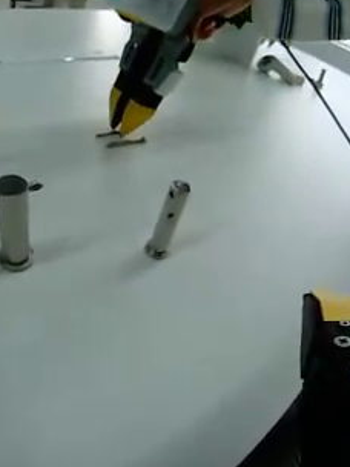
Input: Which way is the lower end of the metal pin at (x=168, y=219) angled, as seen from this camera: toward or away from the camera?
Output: Away from the camera.
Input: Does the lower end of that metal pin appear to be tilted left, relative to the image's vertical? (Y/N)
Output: Y
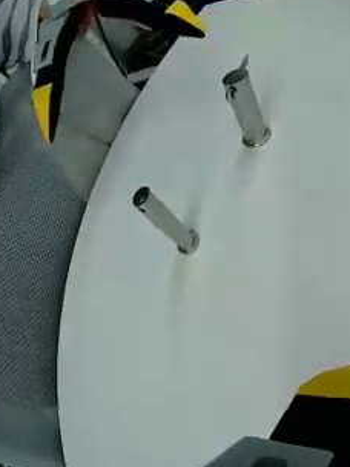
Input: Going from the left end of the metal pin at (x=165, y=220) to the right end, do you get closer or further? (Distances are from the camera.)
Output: Further.
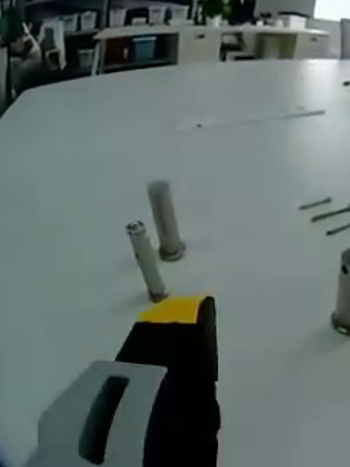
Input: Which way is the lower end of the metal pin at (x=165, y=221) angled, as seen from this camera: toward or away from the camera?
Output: Away from the camera.
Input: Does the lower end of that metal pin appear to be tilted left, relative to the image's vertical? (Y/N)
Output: N
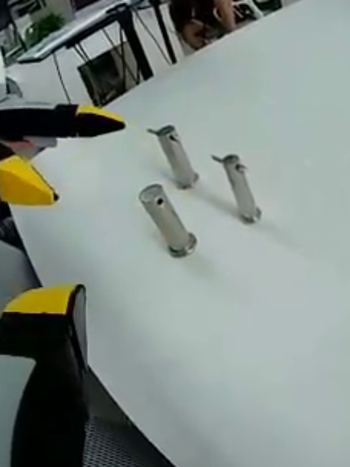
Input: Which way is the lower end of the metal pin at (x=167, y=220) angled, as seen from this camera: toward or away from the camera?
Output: Away from the camera.
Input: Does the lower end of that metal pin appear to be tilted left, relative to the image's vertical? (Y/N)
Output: N
